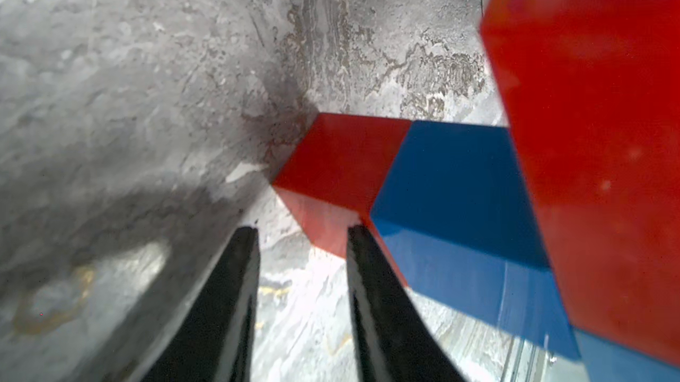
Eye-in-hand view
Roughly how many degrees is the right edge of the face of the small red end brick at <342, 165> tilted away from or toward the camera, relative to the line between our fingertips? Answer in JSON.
{"direction": "toward", "degrees": 28}
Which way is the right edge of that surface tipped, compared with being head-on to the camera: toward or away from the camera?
toward
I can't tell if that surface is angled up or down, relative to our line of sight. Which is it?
up
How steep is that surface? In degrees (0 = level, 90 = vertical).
90°
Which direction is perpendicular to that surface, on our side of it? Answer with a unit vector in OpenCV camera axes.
x=-0.42, y=-0.58, z=-0.70
